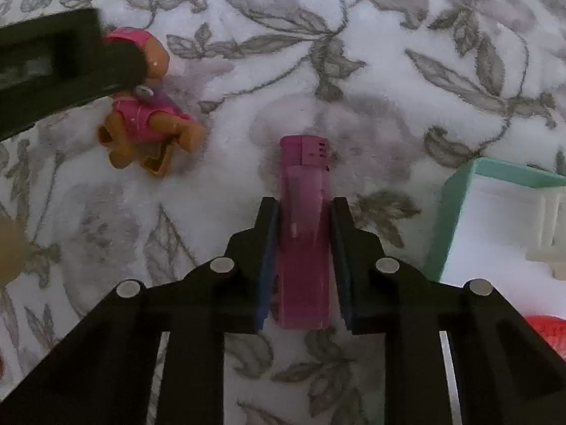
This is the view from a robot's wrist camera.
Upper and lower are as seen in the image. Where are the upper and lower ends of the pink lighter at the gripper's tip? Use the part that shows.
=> (306, 135) and (300, 329)
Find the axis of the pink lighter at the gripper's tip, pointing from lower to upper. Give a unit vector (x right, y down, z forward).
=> x=0.04, y=-1.00, z=0.03
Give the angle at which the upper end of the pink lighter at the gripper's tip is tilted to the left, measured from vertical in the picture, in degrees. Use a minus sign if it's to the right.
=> -2
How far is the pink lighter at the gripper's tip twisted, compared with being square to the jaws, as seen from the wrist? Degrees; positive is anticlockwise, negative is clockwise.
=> -2
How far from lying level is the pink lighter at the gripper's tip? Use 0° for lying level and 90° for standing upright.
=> 7 degrees.
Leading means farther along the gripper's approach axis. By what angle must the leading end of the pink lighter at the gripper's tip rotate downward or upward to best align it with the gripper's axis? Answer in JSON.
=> {"turn": "down", "degrees": 57}
